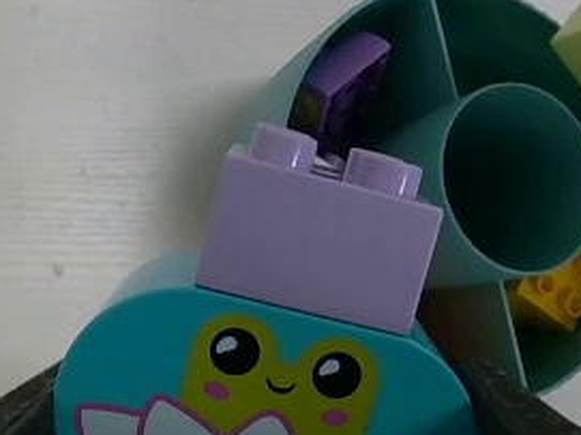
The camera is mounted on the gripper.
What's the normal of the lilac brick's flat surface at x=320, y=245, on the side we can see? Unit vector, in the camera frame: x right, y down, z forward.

(0.02, 0.15, -0.99)

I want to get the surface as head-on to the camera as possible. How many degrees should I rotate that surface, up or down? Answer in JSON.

{"turn": "up", "degrees": 11}

